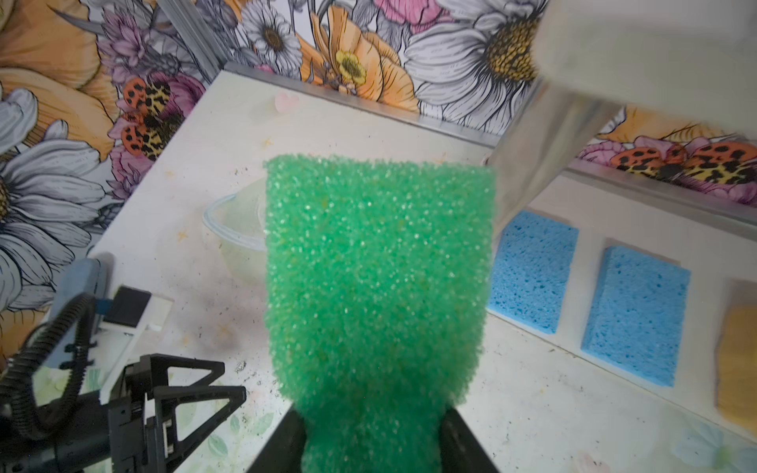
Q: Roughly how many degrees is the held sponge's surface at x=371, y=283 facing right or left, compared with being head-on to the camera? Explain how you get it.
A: Normal (right, down, forward): [0.00, -0.01, -1.00]
Result: Left by 1°
